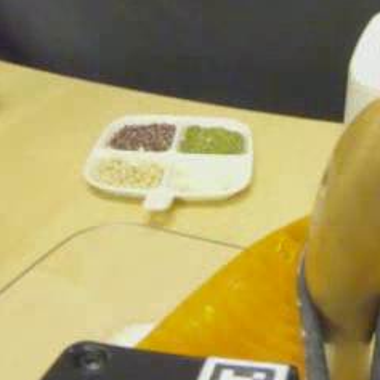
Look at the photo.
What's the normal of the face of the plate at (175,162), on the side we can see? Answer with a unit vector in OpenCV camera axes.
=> x=-0.04, y=-0.80, z=-0.60
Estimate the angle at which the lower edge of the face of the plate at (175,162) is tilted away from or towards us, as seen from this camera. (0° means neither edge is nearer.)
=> 57 degrees towards us.
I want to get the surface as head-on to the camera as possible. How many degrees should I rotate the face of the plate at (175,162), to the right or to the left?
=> Turn it 5 degrees to the right.
